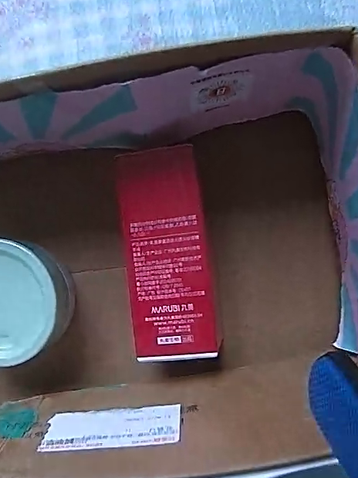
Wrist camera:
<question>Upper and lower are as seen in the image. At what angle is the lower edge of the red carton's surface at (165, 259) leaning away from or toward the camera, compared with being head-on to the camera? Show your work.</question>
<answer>Normal (right, down, forward): [-0.16, 0.02, -0.99]
Result: 4° away.</answer>
